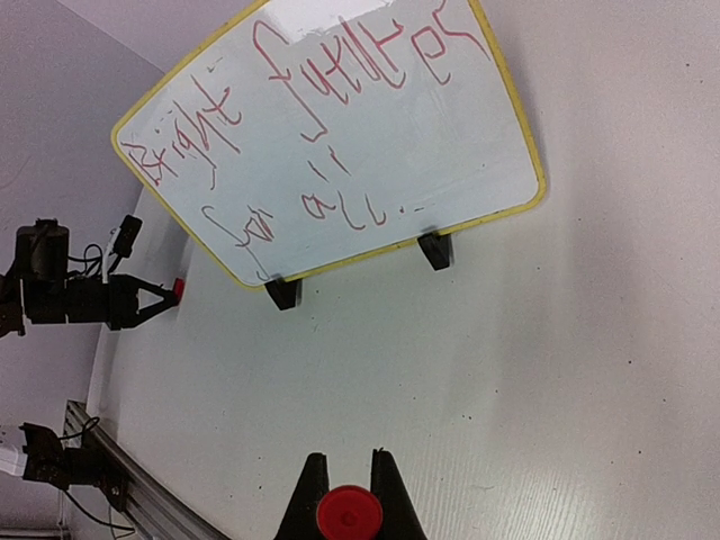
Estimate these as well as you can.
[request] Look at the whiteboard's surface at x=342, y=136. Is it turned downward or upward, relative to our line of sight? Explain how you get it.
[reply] Normal (right, down, forward): x=-0.15, y=0.74, z=-0.66
Result: down
